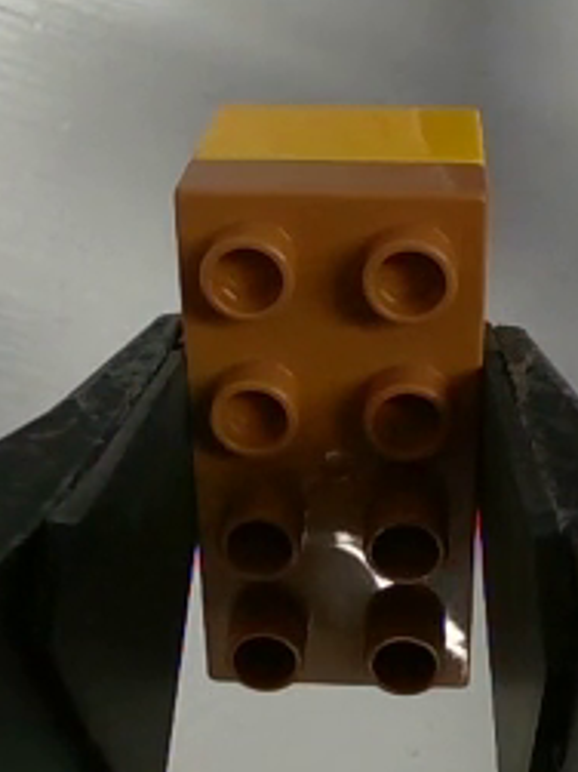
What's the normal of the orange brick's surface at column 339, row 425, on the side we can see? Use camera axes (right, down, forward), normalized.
x=-0.09, y=0.51, z=-0.85

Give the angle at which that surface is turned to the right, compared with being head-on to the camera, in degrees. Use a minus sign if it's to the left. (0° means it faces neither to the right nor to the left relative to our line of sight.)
-4

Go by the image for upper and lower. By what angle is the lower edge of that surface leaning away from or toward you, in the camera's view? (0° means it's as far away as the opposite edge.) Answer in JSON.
{"direction": "away", "degrees": 33}

